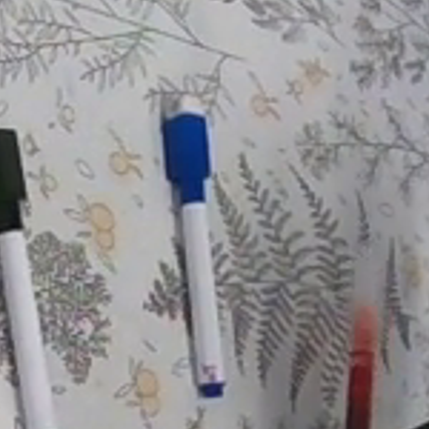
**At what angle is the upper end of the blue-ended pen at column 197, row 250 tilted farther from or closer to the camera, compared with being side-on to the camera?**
14° farther from the camera

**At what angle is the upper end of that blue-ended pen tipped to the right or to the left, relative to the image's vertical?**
6° to the left

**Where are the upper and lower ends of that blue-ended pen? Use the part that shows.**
column 181, row 99 and column 212, row 396

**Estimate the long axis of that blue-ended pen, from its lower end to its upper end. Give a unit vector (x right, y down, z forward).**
x=-0.12, y=-0.96, z=0.26

